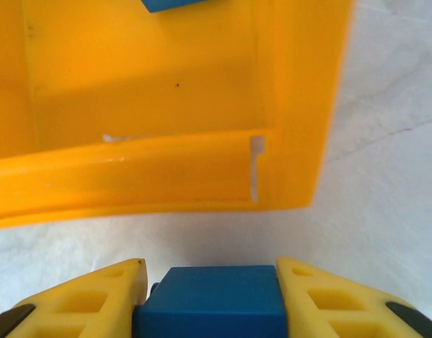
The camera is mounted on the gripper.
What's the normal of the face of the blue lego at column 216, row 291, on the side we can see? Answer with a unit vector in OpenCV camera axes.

[-0.05, -1.00, 0.00]

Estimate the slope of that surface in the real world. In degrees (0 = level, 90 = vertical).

88 degrees

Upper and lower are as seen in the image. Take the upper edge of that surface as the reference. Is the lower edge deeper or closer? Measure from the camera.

Closer

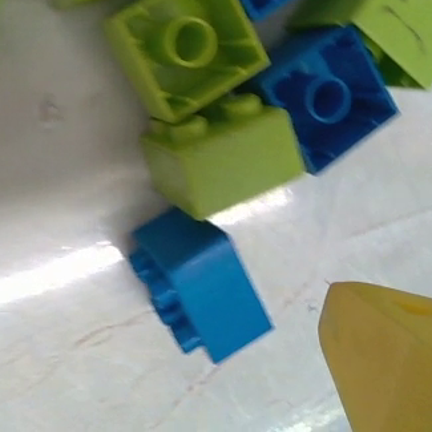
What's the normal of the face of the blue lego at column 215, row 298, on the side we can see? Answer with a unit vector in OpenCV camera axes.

[0.40, 0.27, -0.87]

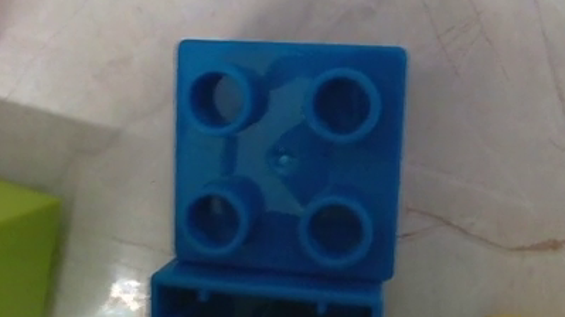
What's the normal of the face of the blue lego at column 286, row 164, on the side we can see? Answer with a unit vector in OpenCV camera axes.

[-0.21, 0.14, -0.97]

